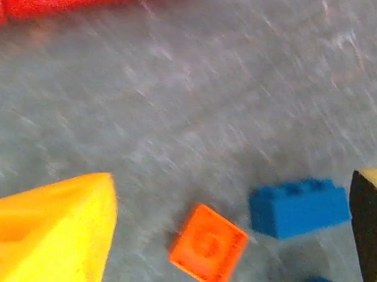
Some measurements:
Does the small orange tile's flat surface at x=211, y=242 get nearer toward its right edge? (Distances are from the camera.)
no
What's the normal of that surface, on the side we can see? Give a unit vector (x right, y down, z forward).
[0.26, -0.05, -0.96]
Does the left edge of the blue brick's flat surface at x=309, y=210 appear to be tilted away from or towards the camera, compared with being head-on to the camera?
towards
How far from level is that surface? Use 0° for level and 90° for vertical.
1°
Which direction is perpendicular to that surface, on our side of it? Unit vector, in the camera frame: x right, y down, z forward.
[0.28, -0.04, -0.96]
